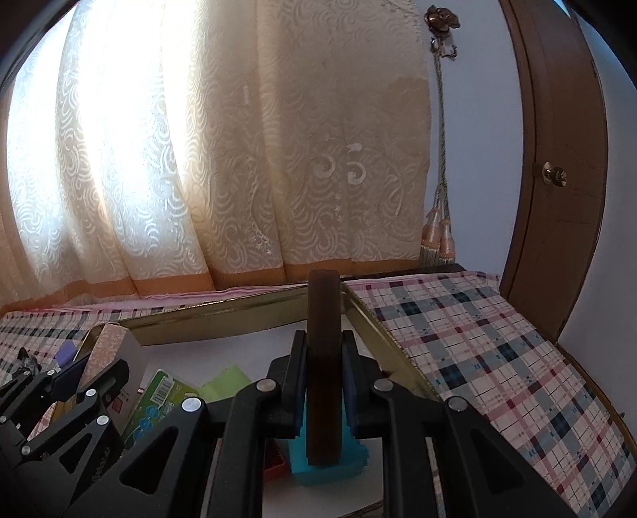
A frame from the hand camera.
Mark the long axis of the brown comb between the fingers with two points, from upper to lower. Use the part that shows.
(324,269) and (324,465)
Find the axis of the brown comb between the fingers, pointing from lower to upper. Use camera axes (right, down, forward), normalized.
x=0.00, y=-0.93, z=0.37
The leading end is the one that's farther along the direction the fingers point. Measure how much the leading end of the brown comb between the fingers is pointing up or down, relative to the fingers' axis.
up by 57 degrees
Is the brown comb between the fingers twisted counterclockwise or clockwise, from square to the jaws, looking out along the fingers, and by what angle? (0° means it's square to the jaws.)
0 degrees
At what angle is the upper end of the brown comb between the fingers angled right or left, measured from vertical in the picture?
0 degrees
